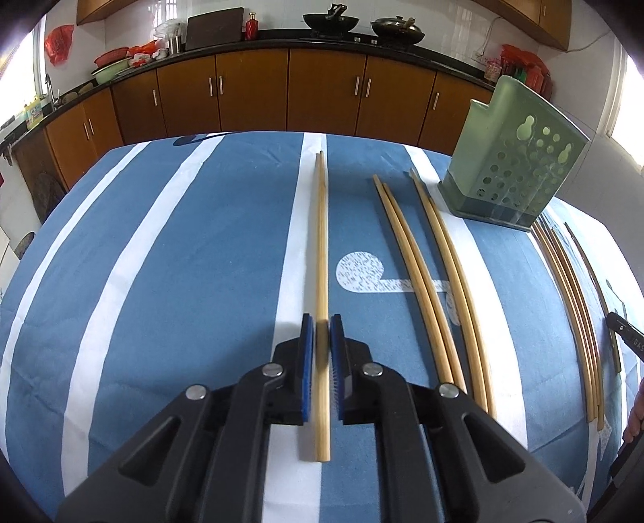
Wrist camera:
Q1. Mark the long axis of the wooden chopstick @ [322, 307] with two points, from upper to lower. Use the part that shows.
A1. [322, 151] and [321, 461]

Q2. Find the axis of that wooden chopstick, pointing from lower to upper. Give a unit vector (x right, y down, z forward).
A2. x=0.00, y=-0.77, z=0.64

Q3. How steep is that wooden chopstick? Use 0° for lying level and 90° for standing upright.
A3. 1 degree

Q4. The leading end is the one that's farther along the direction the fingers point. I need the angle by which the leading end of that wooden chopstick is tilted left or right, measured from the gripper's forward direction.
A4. right by 1 degree

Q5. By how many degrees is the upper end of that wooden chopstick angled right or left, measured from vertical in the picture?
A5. 0 degrees

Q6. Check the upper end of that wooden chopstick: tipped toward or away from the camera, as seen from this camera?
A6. away from the camera

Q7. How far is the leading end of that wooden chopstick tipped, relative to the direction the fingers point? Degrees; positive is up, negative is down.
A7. 35

